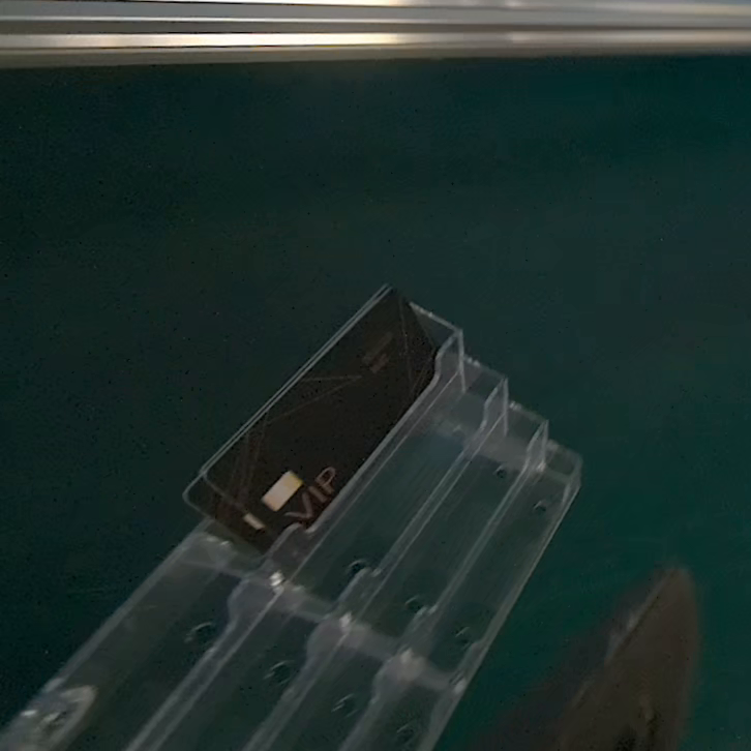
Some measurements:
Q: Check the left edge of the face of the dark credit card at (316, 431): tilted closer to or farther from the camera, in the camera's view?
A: Closer.
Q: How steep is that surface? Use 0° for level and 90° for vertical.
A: 46 deg.
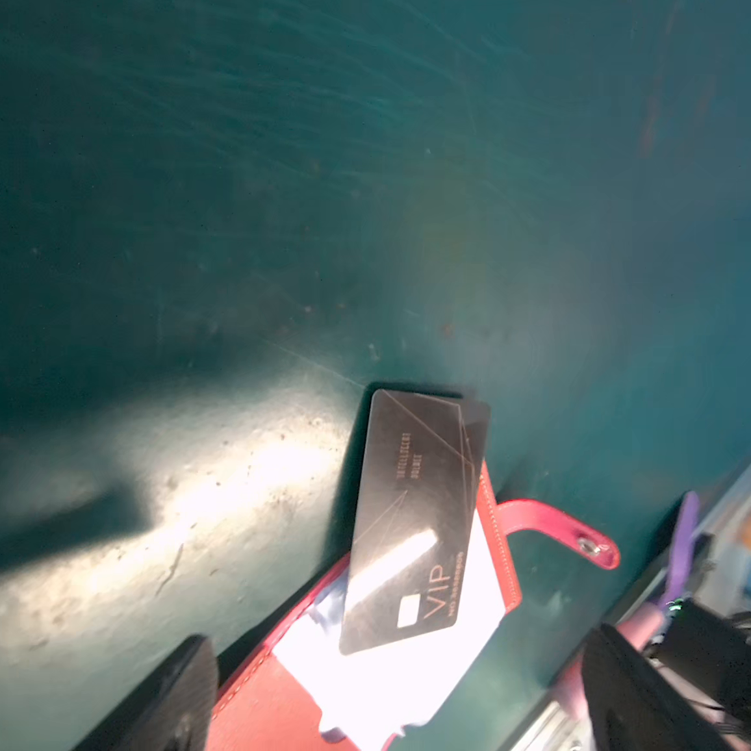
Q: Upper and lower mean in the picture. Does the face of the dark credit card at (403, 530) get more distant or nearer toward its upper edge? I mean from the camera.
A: Nearer.
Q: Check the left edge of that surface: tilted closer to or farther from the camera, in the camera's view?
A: Closer.
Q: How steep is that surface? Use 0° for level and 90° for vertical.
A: 6 deg.
